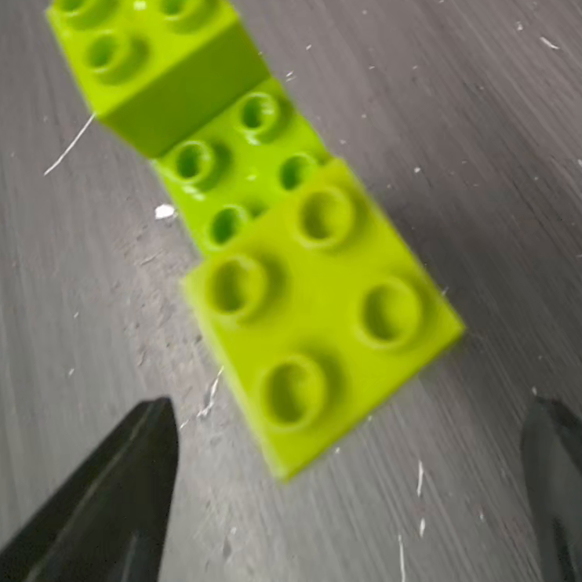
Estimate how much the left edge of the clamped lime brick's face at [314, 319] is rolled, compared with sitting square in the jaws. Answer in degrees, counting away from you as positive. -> 5
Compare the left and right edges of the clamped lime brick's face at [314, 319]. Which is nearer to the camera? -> The right edge.
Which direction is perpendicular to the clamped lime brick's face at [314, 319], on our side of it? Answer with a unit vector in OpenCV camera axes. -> (-0.21, -0.13, -0.97)
